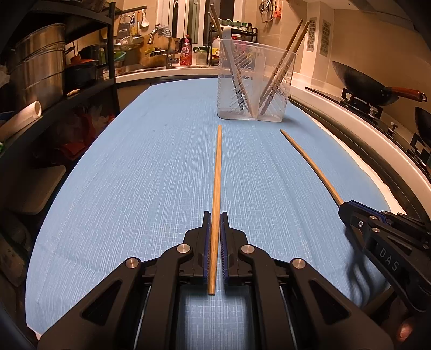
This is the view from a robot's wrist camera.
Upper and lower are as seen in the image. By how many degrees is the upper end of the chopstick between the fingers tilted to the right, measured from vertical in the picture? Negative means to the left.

3

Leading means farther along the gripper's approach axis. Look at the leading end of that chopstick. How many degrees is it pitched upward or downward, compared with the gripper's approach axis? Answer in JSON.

{"direction": "up", "degrees": 24}

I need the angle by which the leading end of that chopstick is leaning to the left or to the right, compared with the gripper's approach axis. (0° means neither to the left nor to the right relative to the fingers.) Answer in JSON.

{"direction": "right", "degrees": 3}

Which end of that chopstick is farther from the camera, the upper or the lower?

Upper.

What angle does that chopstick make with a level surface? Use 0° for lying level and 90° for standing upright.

1 deg.

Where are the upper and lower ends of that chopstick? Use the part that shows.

(220, 125) and (211, 294)

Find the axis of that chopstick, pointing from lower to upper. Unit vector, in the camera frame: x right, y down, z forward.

[0.04, -0.63, 0.77]

